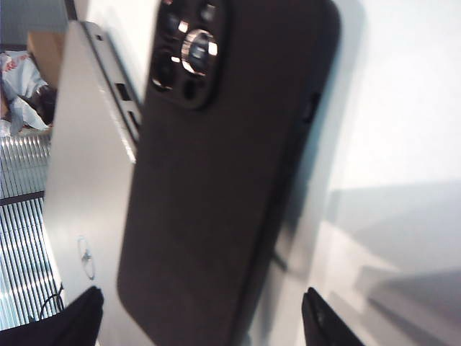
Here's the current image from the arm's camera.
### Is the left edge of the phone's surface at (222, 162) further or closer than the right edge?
Further

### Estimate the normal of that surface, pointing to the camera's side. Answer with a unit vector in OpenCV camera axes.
[-0.65, 0.12, -0.75]

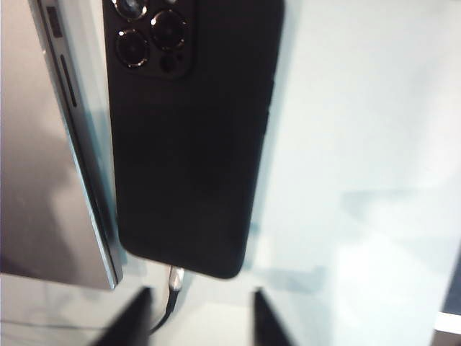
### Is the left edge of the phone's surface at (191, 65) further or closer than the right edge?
Further

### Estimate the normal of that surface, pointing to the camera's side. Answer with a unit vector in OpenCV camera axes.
[-0.27, 0.35, -0.90]

